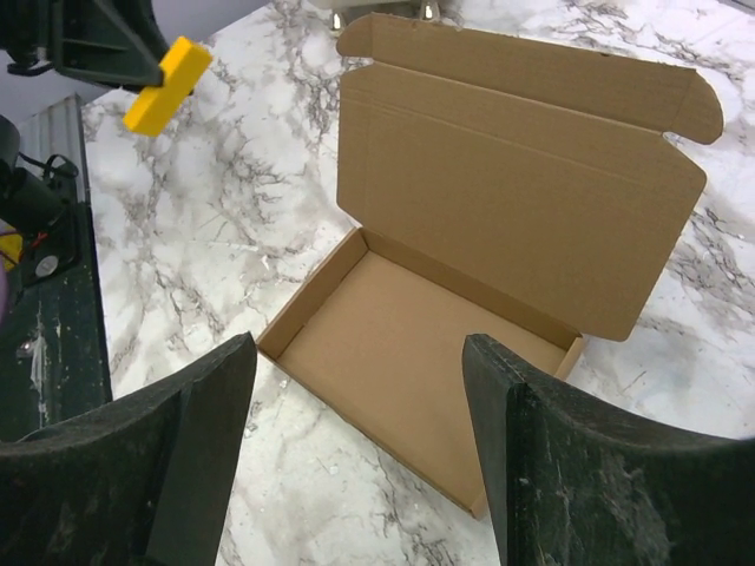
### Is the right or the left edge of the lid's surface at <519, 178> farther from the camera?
the left edge

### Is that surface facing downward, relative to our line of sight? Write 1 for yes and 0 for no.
1

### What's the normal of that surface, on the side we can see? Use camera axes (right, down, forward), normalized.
[-0.66, 0.39, -0.65]

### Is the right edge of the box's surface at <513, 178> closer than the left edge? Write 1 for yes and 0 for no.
1

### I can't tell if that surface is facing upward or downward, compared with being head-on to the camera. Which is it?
downward

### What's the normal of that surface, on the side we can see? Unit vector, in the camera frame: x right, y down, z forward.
[-0.66, 0.39, -0.64]

